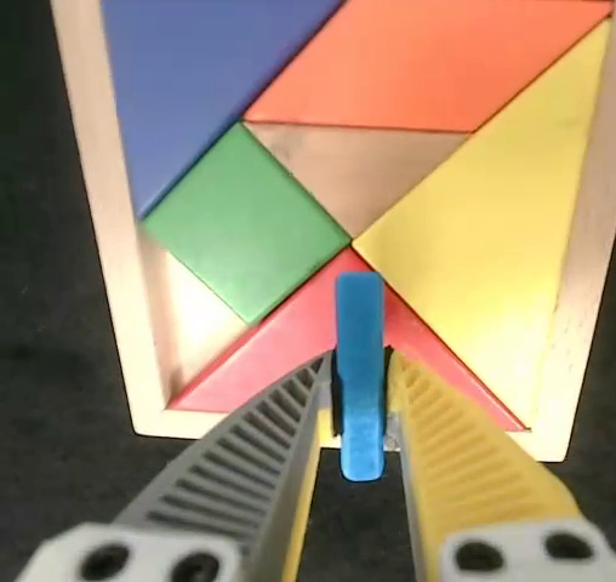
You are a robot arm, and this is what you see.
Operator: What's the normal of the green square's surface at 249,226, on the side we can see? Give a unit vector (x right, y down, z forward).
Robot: [-0.16, 0.42, -0.89]
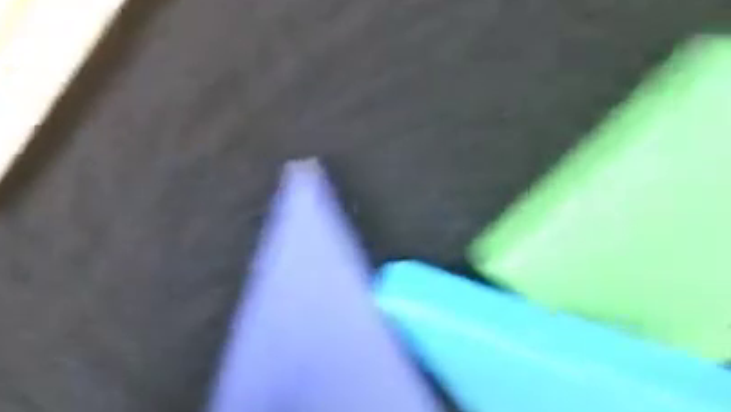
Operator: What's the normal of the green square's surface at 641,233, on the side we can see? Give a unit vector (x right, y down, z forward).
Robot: [0.15, 0.37, -0.92]
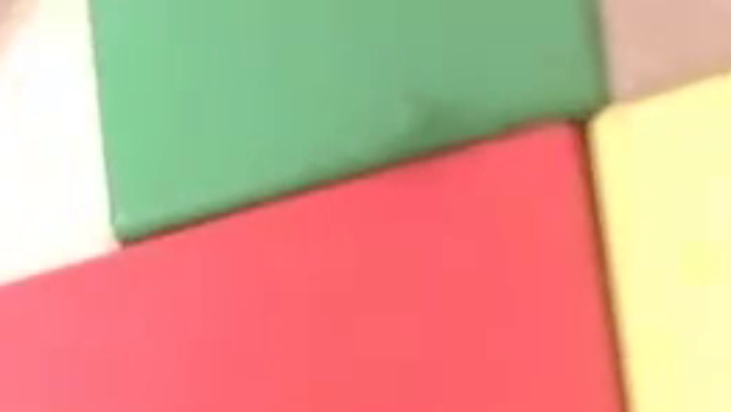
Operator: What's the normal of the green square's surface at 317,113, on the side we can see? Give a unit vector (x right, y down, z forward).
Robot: [-0.11, -0.35, -0.93]
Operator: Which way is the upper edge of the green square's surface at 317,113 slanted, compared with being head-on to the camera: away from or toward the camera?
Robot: Away from the camera.
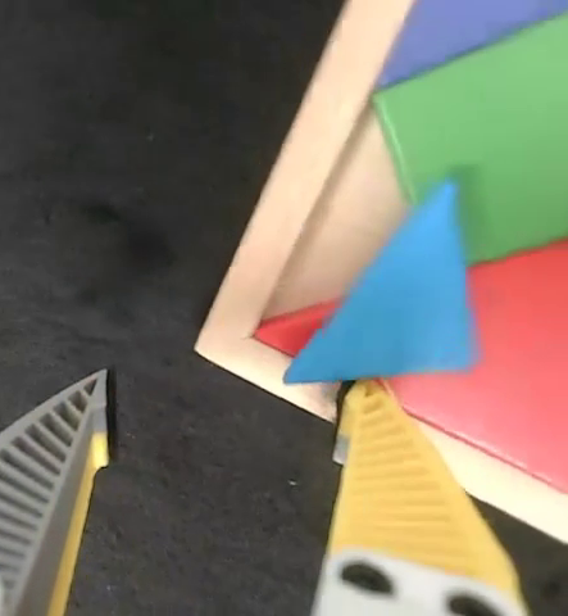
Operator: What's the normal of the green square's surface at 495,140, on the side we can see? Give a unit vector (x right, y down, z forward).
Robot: [-0.09, 0.29, -0.95]
